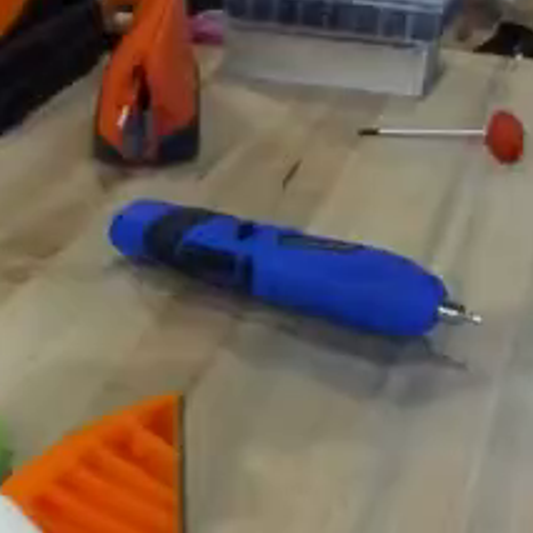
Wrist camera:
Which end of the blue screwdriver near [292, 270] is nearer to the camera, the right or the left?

Right

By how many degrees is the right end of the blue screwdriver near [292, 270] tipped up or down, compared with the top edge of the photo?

Down by 17 deg

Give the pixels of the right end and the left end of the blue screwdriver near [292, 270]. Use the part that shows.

[477, 325] and [113, 216]

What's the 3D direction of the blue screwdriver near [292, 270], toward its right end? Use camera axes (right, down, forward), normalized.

[0.88, 0.27, -0.39]

